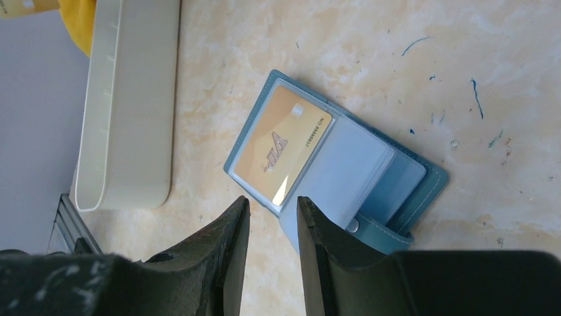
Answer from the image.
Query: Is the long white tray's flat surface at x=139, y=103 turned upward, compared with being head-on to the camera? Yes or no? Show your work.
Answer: Normal (right, down, forward): x=0.82, y=-0.12, z=-0.55
Result: Yes
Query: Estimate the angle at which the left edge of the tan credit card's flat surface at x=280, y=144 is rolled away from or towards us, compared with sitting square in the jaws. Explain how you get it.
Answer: Normal (right, down, forward): x=-0.44, y=0.02, z=-0.90
Line between the fingertips: x=1.00, y=0.01, z=0.01
Result: Away from us by 27 degrees
